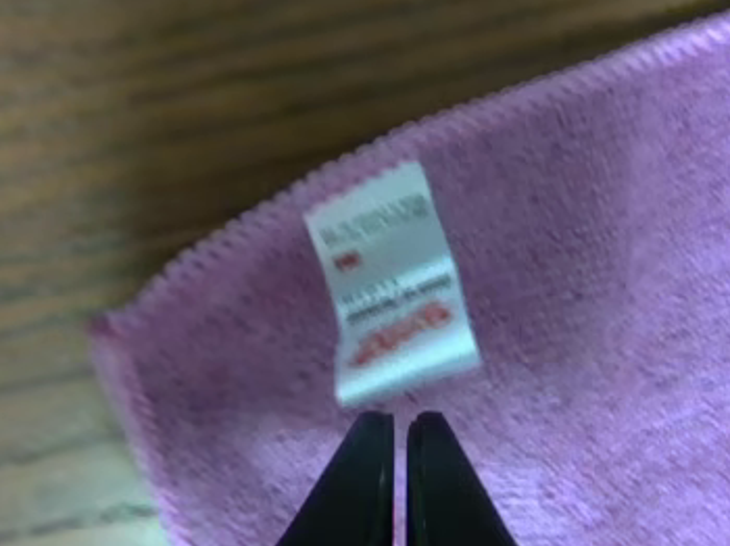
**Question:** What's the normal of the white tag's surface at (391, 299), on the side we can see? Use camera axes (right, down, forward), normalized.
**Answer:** [0.03, 0.10, -0.99]

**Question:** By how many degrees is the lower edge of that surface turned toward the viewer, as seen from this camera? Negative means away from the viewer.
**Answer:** -8

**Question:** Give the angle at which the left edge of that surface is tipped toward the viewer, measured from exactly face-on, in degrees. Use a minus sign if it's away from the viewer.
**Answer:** 4

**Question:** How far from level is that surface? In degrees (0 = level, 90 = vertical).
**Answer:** 3 degrees

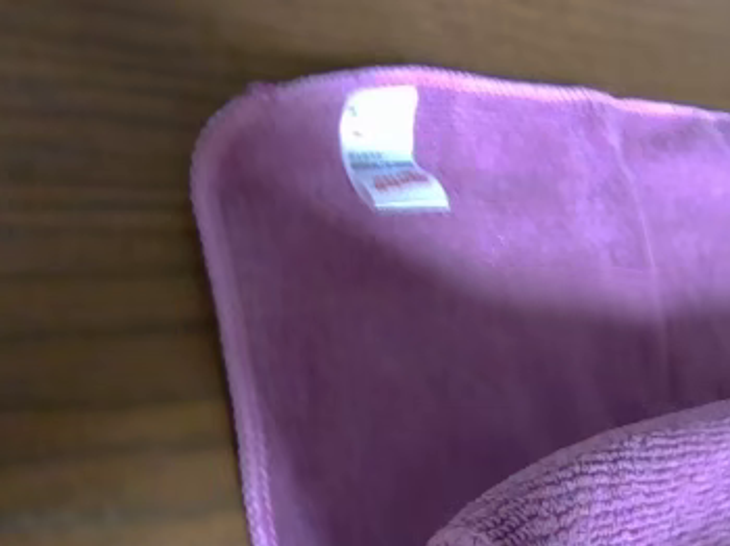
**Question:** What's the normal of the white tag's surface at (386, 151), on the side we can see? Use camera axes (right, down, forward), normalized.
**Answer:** [0.41, -0.18, -0.89]

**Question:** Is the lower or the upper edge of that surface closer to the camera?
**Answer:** the lower edge

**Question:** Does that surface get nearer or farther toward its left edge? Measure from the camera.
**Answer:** nearer

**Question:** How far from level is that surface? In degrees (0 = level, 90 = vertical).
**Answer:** 3 degrees

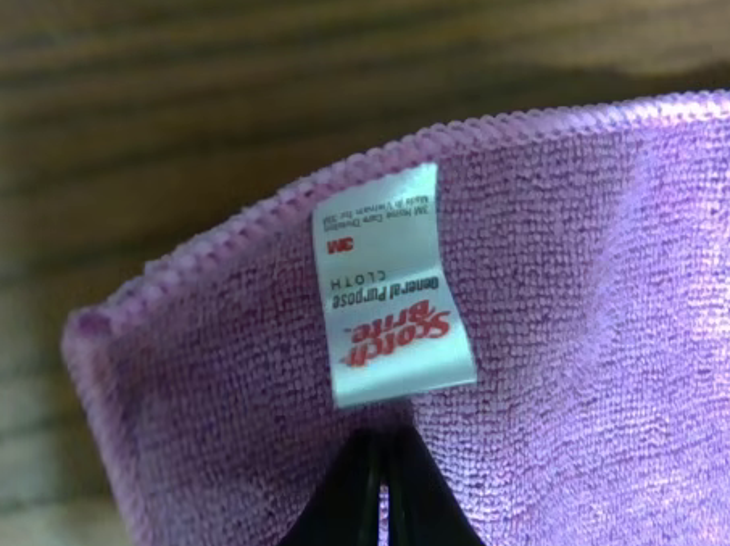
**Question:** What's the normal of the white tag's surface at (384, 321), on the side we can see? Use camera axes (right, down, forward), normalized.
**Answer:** [0.17, 0.04, -0.98]

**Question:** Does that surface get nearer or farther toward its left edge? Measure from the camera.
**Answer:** nearer

